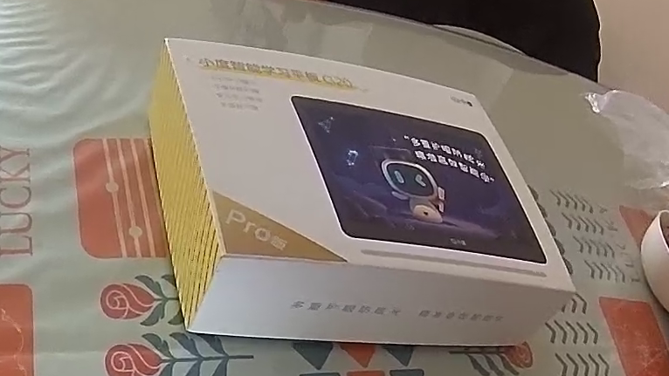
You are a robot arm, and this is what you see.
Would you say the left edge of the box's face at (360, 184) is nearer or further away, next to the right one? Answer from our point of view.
Nearer
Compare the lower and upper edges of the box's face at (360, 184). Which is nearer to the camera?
Lower
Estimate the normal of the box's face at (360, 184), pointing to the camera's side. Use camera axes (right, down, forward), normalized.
(0.39, -0.67, -0.63)
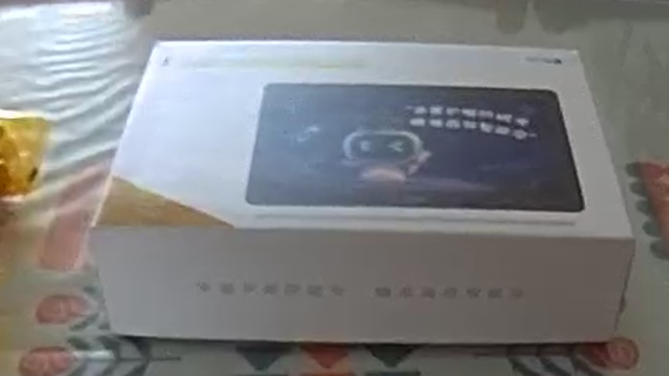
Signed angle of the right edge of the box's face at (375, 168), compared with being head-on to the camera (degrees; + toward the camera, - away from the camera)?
-2
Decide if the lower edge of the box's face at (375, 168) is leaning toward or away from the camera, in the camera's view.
Toward
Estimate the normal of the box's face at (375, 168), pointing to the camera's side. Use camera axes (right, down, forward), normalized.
(0.00, -0.80, -0.60)
